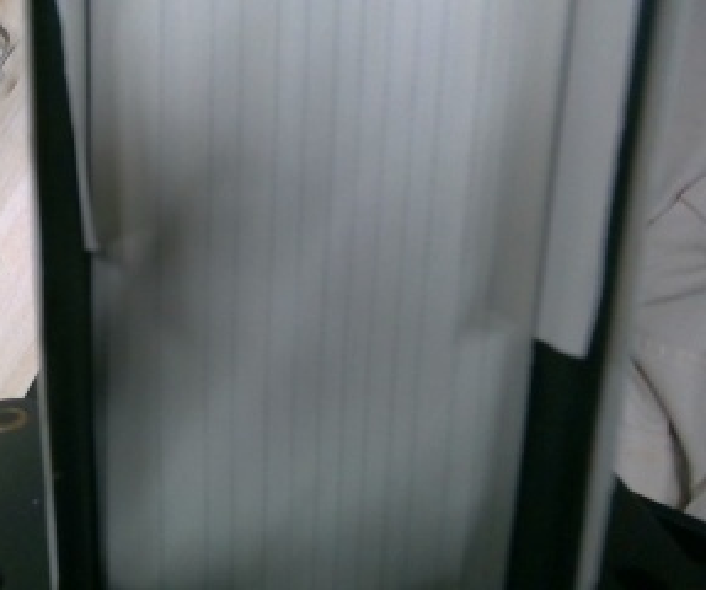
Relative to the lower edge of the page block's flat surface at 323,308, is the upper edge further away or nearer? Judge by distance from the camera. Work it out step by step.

Normal (right, down, forward): [0.30, 0.15, -0.94]
Result: nearer

